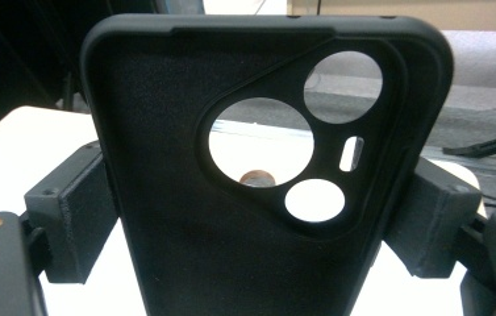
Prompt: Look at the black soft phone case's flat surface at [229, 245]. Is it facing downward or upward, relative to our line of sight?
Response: downward

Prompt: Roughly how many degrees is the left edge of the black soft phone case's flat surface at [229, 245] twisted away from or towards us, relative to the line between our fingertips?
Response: 4° away from us

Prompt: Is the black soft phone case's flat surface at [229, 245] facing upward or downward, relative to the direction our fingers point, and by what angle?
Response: 10° downward

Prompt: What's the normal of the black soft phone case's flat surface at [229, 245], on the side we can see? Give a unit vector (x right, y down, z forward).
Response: (0.02, 0.45, -0.89)

